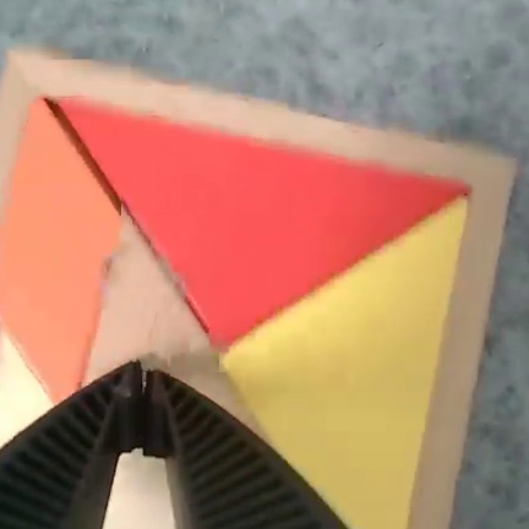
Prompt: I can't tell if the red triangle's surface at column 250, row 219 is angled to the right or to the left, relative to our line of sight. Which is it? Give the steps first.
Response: Normal (right, down, forward): [0.17, -0.14, -0.98]
Result: right

